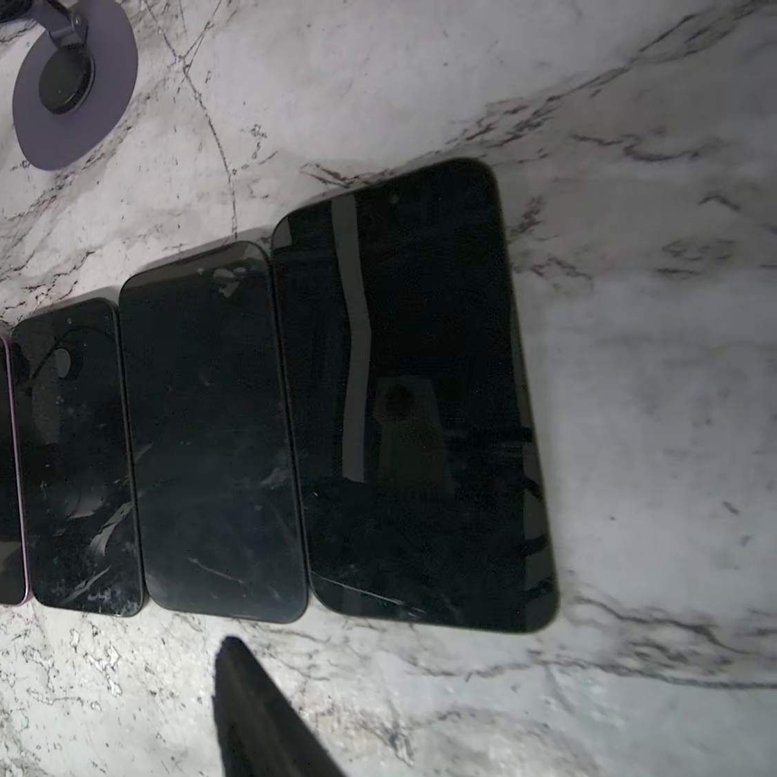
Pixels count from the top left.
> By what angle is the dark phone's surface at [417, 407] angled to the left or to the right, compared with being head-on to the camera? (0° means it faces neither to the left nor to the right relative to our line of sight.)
0 degrees
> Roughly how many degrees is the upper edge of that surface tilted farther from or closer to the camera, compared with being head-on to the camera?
0 degrees
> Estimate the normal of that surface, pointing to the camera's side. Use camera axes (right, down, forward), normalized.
[-0.04, -0.04, -1.00]
